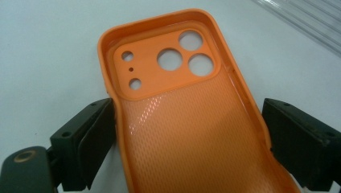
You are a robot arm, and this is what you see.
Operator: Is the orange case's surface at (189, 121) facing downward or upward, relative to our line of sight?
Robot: Upward
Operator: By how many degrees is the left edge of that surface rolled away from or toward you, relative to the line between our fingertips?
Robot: Away from me by 1 degree
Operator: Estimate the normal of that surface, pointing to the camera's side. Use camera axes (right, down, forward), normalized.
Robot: [-0.01, -0.33, -0.94]
